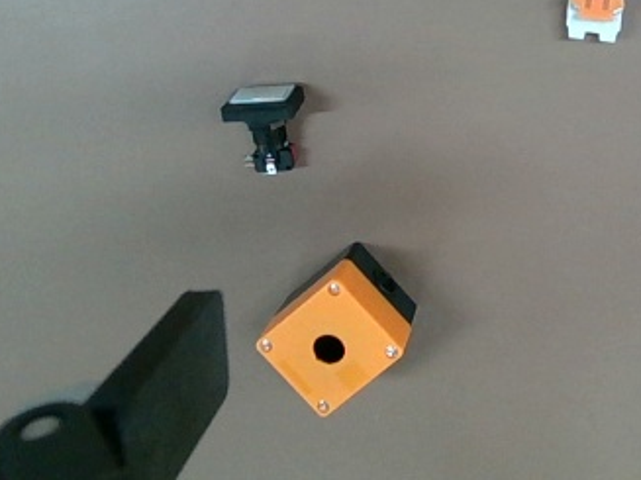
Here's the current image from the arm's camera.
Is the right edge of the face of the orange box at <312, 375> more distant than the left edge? No.
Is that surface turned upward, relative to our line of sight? No.
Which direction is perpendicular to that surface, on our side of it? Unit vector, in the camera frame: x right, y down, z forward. x=-0.31, y=0.37, z=-0.87
